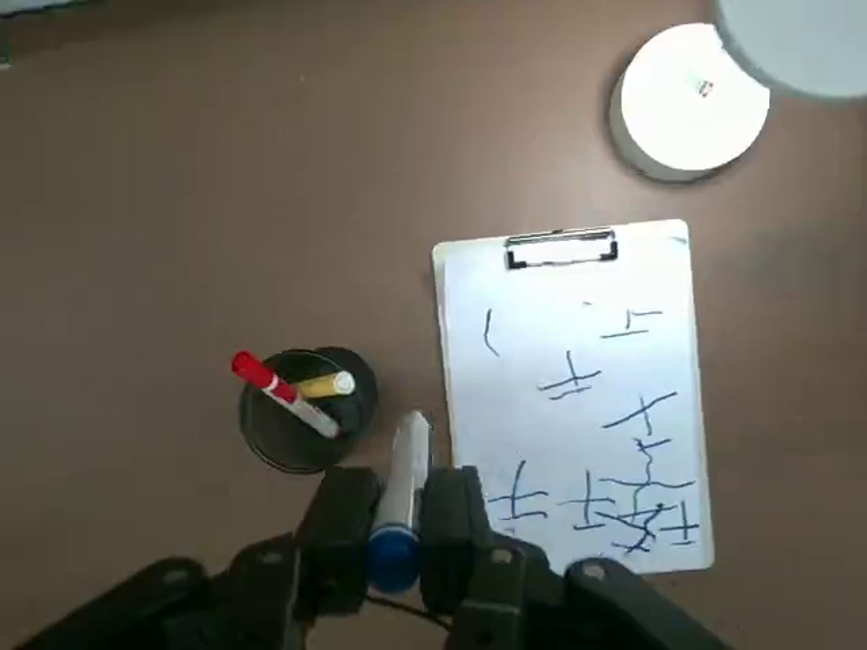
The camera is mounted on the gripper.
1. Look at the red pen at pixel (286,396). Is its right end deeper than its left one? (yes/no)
Yes
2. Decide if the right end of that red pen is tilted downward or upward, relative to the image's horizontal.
Down
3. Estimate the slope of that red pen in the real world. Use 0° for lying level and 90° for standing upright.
51 deg
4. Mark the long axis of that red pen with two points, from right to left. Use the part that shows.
(337,435) and (233,356)
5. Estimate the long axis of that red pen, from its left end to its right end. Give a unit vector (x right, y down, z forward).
[0.35, 0.53, 0.77]
